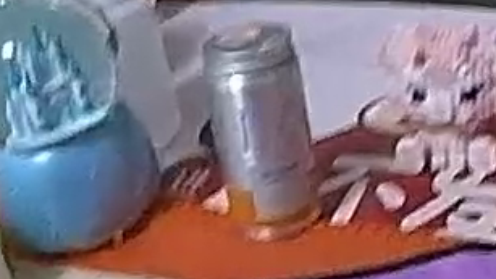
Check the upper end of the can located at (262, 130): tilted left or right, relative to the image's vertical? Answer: Left.
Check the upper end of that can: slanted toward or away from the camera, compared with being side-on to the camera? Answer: Toward the camera.
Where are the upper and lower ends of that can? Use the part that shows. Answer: (246, 23) and (280, 237)
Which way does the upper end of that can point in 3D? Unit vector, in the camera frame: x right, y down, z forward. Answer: x=-0.17, y=-0.92, z=-0.36
